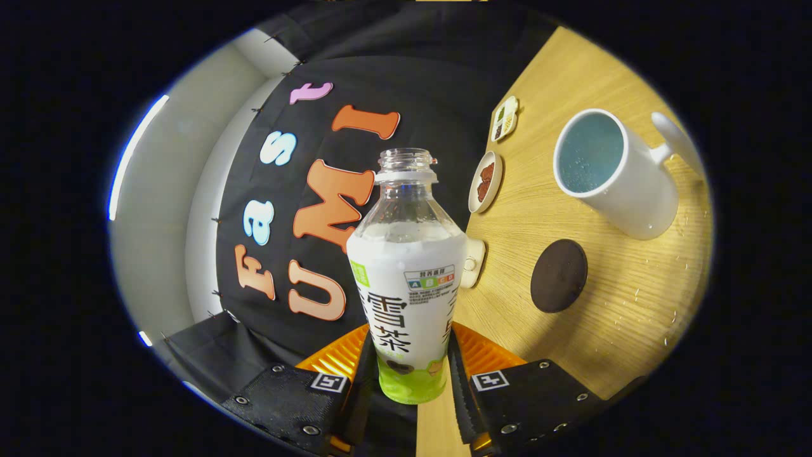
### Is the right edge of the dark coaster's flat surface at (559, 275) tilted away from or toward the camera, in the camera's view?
Toward.

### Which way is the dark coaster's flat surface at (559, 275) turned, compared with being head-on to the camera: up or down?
Up.

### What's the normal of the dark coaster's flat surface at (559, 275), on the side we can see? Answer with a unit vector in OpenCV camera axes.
[-0.96, -0.28, -0.03]

